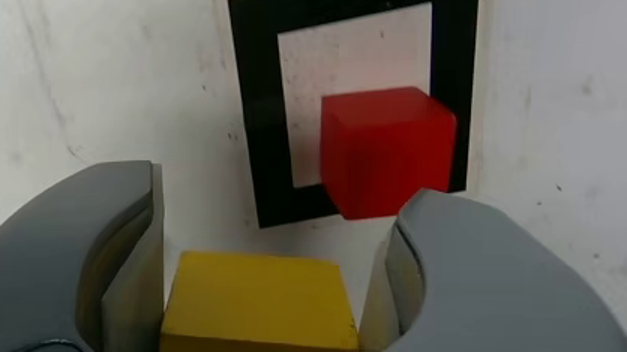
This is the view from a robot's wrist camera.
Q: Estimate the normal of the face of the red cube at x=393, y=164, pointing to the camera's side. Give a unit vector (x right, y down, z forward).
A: x=0.19, y=0.36, z=-0.91
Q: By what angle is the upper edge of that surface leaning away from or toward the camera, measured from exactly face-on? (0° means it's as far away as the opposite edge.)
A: 22° toward the camera
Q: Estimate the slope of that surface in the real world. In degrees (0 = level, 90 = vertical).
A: 5°
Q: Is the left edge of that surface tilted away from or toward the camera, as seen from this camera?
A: toward the camera
